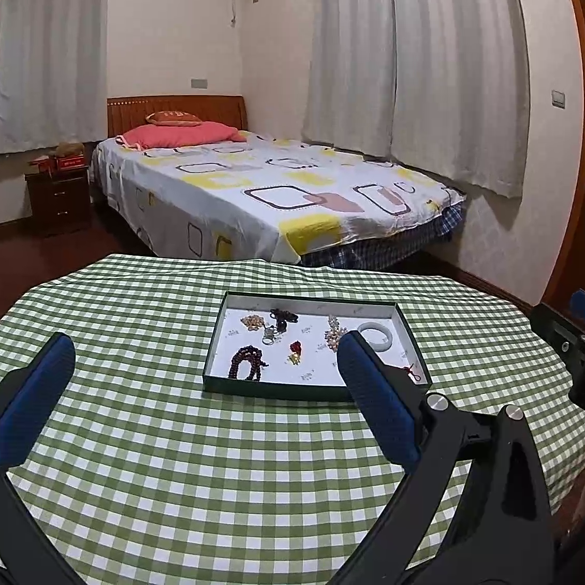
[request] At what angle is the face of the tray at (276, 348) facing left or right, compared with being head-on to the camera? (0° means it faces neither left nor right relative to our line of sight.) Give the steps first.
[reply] Normal (right, down, forward): [0.13, -0.83, -0.54]
Result: 10 deg right
